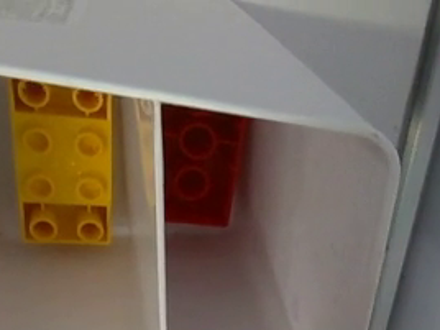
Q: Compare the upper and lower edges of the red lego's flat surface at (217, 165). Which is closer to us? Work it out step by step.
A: Normal (right, down, forward): [0.15, 0.36, -0.92]
Result: upper
